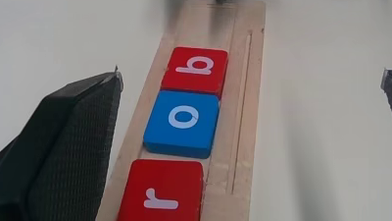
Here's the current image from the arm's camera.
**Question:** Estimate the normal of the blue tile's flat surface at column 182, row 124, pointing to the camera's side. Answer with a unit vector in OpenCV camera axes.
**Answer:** x=-0.07, y=-0.63, z=-0.77

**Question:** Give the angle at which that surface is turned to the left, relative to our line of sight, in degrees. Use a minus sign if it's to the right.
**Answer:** 7

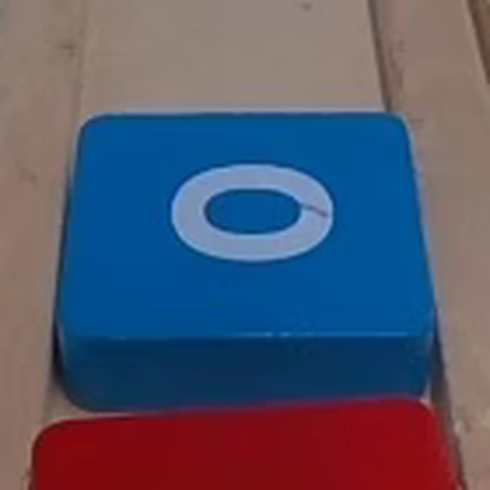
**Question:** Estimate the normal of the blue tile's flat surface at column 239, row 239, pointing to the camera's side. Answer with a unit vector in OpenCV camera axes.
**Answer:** x=-0.01, y=-0.77, z=-0.64

